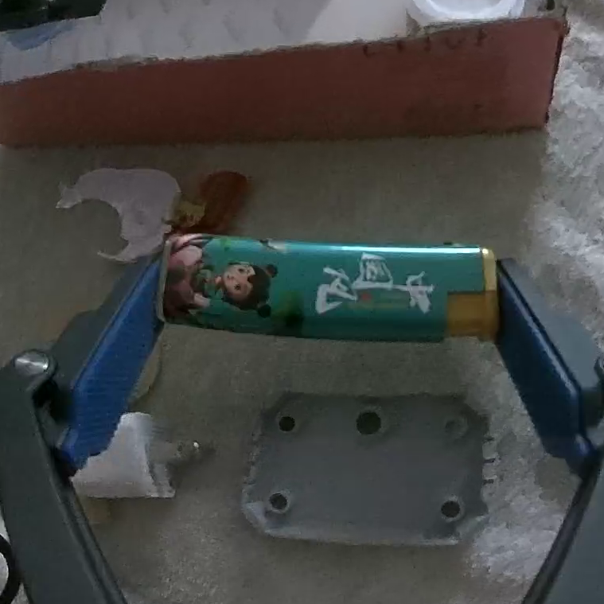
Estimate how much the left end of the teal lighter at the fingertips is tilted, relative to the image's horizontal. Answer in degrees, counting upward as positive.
4
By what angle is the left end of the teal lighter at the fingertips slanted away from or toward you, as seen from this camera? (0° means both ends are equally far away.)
4 degrees away
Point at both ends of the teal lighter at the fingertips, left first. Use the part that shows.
160,275 and 498,296
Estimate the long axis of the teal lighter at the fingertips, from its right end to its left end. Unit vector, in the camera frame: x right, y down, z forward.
(-0.99, -0.08, 0.12)
